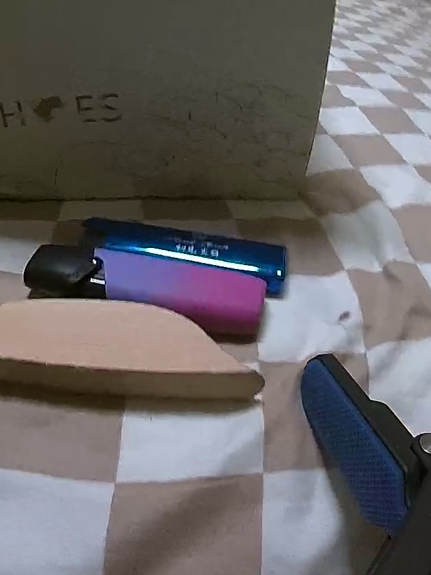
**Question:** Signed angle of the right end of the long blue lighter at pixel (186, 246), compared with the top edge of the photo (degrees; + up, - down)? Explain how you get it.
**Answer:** Ends: right (289, 265); left (83, 227)
Result: -10

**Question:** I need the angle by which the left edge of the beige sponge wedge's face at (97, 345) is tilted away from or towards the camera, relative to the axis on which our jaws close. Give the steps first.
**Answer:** Normal (right, down, forward): (0.09, -0.65, -0.76)
Line between the fingertips: (0.98, -0.01, 0.21)
Result: away from the camera by 4 degrees

